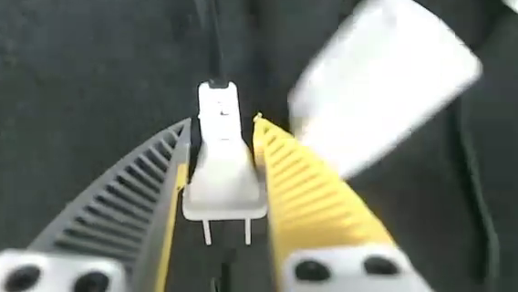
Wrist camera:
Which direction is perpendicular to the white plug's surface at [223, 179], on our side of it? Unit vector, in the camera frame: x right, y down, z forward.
x=-0.06, y=-0.15, z=-0.99
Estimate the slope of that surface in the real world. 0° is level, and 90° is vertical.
46°
